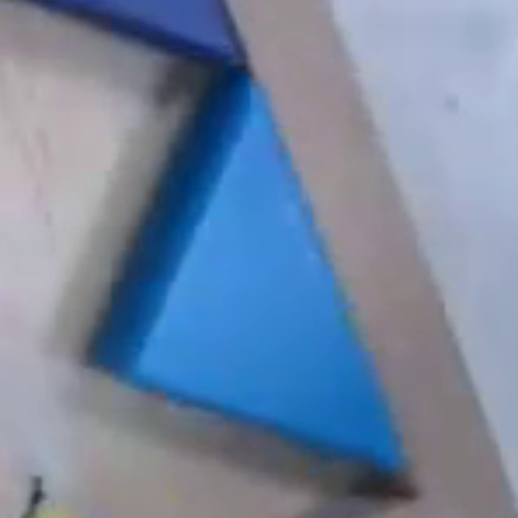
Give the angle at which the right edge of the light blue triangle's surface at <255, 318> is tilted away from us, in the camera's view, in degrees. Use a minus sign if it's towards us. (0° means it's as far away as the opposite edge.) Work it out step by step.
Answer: Normal (right, down, forward): (0.53, 0.15, -0.84)
Result: 32
